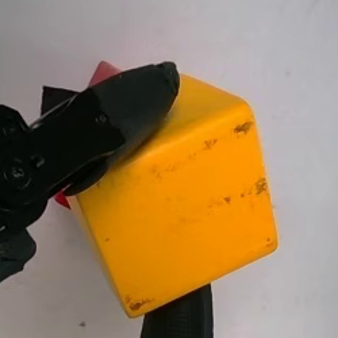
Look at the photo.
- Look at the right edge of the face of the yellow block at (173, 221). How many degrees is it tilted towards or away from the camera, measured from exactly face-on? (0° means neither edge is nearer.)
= away by 31 deg
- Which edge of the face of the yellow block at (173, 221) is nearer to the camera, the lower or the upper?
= upper
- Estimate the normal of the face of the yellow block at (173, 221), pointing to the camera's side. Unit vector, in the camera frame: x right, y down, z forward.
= [0.49, 0.15, -0.86]
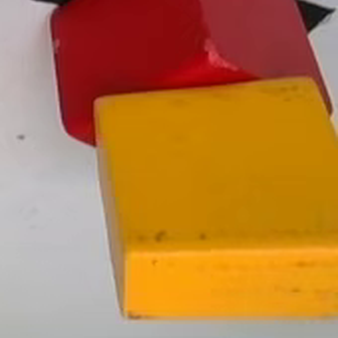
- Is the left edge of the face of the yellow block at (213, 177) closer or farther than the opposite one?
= closer
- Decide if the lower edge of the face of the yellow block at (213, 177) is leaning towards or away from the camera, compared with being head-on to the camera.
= towards
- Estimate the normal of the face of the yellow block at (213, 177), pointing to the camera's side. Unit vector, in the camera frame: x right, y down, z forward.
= [0.10, -0.44, -0.89]
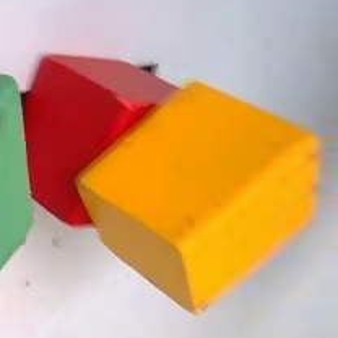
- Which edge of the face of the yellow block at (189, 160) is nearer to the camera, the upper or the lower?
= lower
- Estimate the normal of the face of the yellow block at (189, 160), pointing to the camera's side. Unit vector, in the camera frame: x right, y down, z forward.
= [-0.11, -0.60, -0.80]
